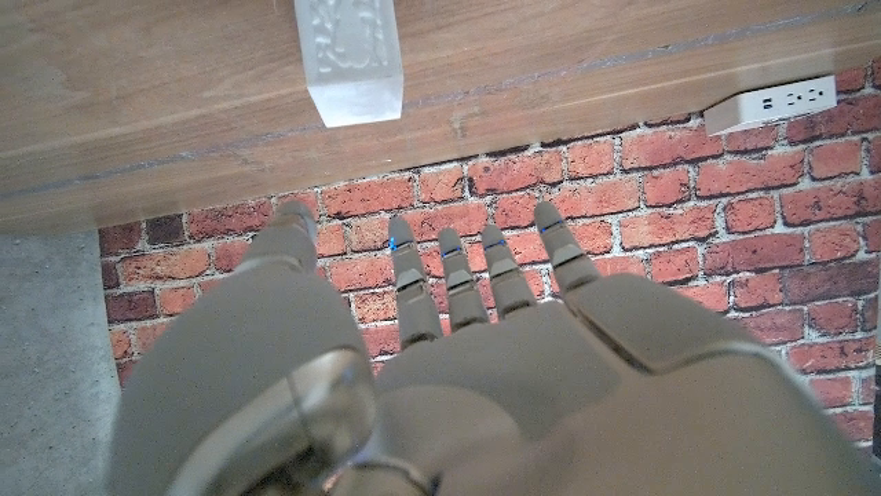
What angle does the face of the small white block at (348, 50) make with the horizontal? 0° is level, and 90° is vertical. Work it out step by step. Normal (right, down, forward): (0.14, 0.02, -0.99)
Up: (0.16, 0.99, 0.02)
Result: 89 degrees
